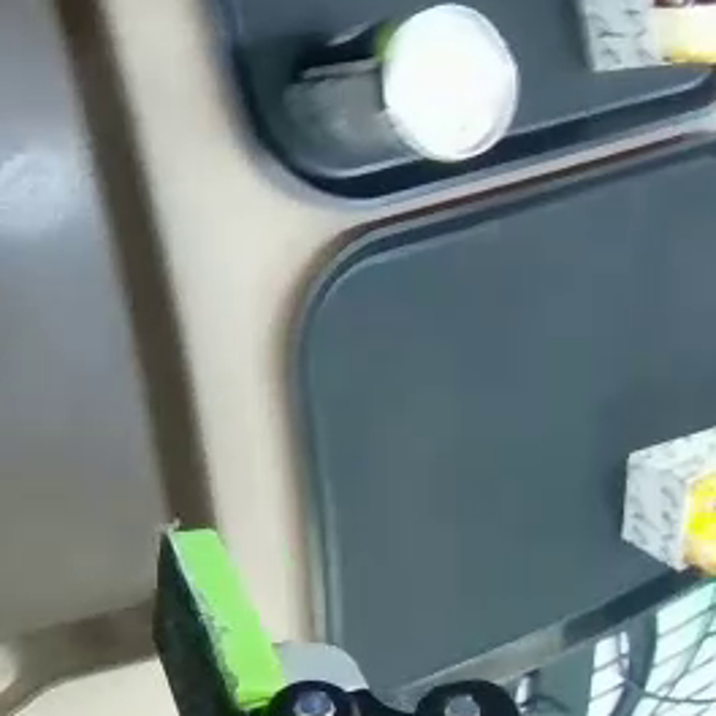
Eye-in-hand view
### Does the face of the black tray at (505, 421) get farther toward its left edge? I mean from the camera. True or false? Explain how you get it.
Normal (right, down, forward): x=0.44, y=0.22, z=-0.87
Result: false

